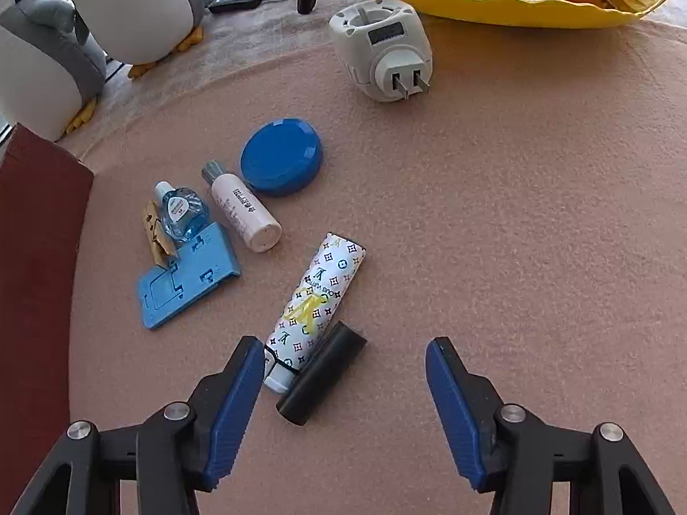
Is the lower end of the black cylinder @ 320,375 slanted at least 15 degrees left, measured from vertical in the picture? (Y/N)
Y

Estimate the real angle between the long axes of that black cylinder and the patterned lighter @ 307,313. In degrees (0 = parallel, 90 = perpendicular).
5 degrees

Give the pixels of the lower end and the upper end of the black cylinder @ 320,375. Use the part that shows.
288,420 and 351,329

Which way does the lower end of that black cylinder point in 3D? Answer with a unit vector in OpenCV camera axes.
[-0.55, 0.83, -0.10]

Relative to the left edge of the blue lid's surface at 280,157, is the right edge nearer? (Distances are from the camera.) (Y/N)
Y

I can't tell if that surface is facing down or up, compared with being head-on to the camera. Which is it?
Up

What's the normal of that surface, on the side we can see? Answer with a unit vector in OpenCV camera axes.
[-0.25, -0.25, -0.93]

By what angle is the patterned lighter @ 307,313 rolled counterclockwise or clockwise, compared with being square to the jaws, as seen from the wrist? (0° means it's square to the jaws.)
31 degrees clockwise

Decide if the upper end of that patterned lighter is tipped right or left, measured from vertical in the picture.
Right

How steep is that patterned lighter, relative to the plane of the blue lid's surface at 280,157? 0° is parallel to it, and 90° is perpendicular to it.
2 degrees

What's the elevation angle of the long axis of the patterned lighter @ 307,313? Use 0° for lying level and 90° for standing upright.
1 degree

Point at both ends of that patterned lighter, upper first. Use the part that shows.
348,239 and 267,387

